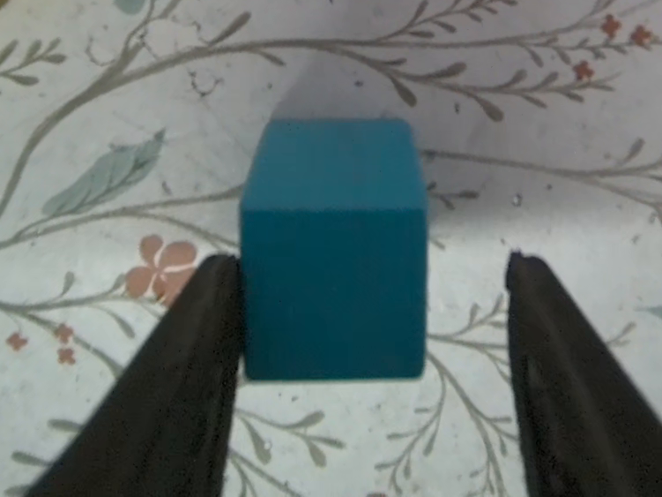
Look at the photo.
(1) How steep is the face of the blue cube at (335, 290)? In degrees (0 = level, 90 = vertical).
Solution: 4 deg
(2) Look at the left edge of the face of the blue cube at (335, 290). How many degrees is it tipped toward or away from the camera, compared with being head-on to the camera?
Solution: 0 deg
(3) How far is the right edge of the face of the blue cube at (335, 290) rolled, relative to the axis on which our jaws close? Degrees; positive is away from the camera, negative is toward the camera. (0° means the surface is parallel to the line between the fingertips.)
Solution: 3
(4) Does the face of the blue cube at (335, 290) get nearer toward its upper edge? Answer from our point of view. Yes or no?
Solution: Yes
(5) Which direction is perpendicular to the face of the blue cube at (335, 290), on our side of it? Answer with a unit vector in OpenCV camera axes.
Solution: (0.00, 0.49, -0.87)
